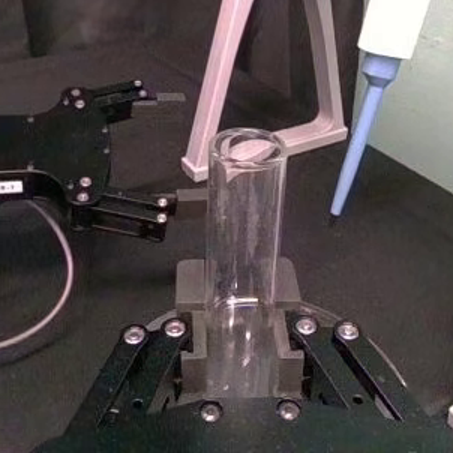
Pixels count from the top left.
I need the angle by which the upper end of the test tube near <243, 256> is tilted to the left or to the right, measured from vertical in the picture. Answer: 2° right
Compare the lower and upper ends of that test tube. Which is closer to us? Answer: upper
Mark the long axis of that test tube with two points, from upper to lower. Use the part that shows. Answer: <248, 128> and <238, 398>
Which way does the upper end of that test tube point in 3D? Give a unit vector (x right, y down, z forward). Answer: (0.03, -0.86, -0.51)
